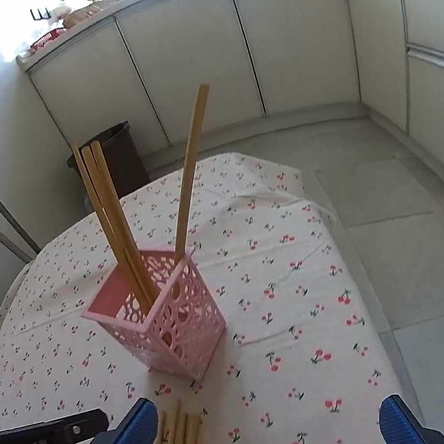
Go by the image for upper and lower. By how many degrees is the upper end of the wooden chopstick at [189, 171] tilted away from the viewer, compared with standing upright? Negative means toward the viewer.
12
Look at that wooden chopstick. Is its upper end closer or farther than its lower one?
closer
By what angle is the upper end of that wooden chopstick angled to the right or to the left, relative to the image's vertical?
to the right by 8°
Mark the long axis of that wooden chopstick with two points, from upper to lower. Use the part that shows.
[205, 84] and [179, 260]
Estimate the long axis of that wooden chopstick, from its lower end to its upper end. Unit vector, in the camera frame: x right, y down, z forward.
[0.14, -0.93, -0.33]
